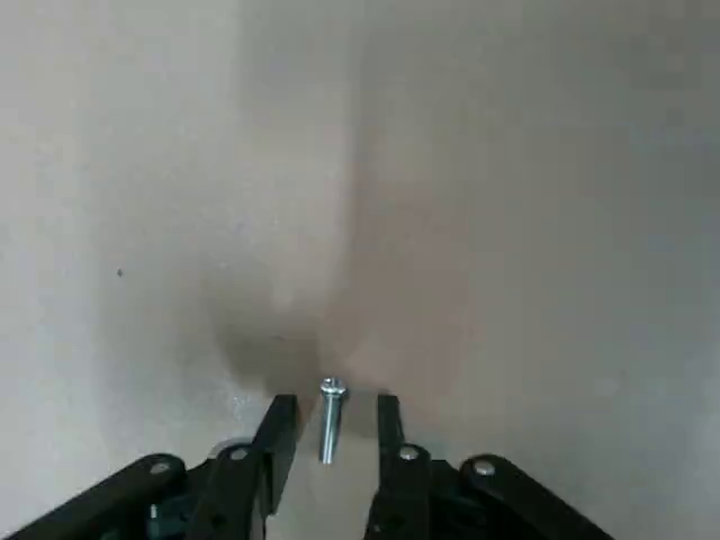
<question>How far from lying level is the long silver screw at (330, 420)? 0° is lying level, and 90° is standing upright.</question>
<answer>2°.</answer>
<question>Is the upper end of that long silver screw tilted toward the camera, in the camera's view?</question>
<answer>Yes.</answer>
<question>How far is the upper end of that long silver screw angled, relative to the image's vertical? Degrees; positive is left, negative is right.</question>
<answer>-5</answer>
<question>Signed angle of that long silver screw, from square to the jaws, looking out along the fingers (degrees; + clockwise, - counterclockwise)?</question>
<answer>6</answer>
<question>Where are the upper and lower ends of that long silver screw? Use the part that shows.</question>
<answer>(334, 378) and (326, 464)</answer>
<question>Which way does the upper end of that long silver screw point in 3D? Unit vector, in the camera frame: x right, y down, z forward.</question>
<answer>(0.10, -0.97, -0.24)</answer>
